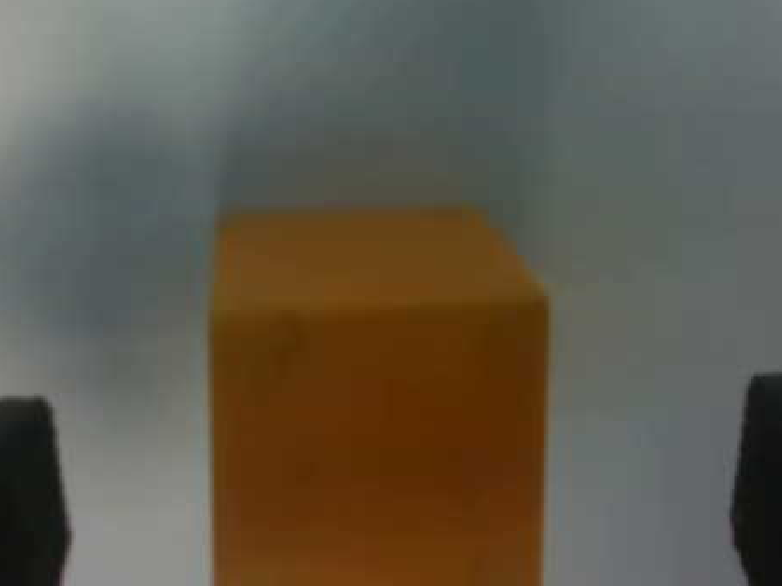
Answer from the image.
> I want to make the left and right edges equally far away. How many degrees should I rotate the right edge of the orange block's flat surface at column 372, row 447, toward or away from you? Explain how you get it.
Normal (right, down, forward): (0.13, 0.27, -0.96)
Result: Turn it 7° toward me.
